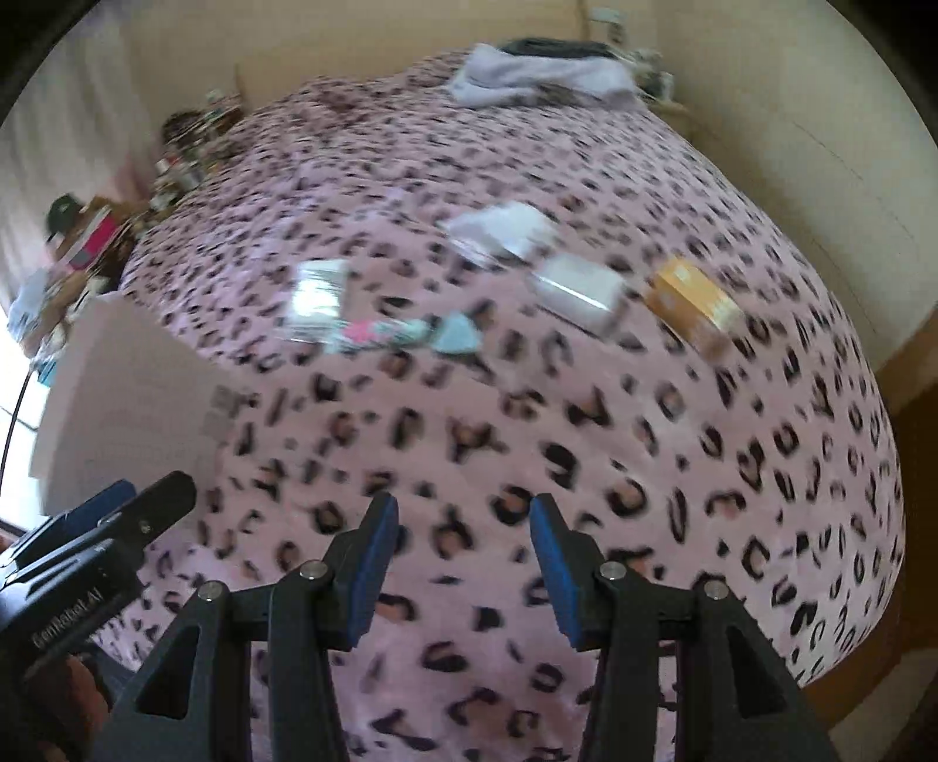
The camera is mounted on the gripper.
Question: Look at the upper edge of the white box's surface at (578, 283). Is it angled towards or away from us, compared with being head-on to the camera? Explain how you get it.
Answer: Normal (right, down, forward): [-0.17, -0.41, -0.90]
Result: Away

